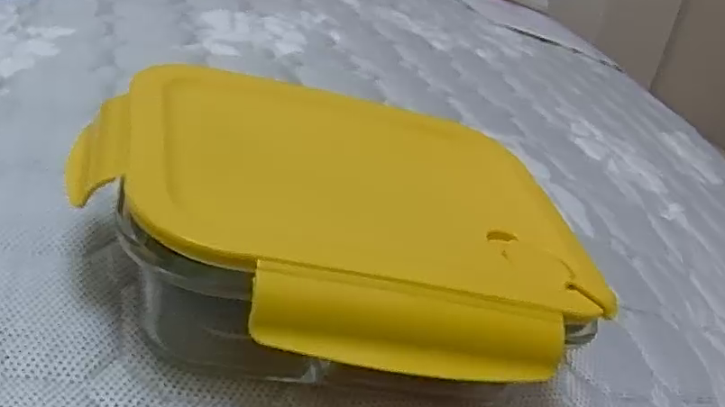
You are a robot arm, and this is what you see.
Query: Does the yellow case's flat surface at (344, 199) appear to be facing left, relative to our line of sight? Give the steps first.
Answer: Normal (right, down, forward): x=0.34, y=-0.82, z=-0.47
Result: No.
